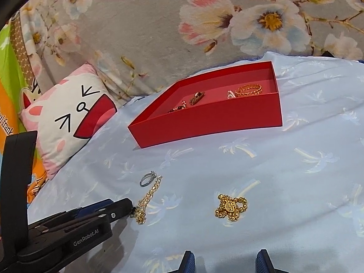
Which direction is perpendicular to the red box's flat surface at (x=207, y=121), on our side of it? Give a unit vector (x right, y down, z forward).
[-0.32, 0.56, -0.76]
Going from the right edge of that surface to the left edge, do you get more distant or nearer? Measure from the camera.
more distant
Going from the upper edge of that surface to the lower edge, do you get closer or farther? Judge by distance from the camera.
farther
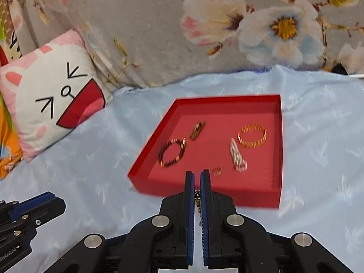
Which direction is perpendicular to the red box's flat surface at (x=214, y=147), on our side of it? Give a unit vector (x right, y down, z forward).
[-0.27, -0.74, -0.62]
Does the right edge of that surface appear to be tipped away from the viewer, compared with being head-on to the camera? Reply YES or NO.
NO
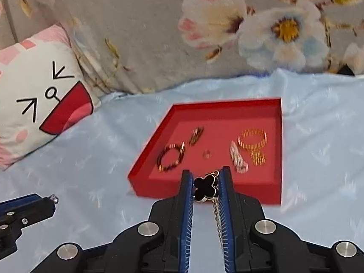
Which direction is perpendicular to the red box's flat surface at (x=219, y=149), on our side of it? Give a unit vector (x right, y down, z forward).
[-0.23, -0.79, -0.56]
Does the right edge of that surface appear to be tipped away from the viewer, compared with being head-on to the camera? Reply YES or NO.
NO
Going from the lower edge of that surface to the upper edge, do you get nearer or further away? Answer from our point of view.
further away
